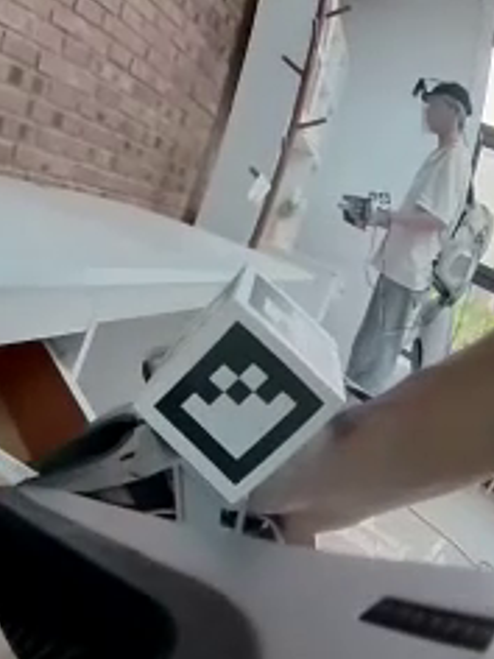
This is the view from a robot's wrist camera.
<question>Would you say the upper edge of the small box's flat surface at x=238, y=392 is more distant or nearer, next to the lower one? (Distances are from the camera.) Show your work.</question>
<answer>Normal (right, down, forward): (0.09, 0.11, -0.99)
Result: nearer</answer>
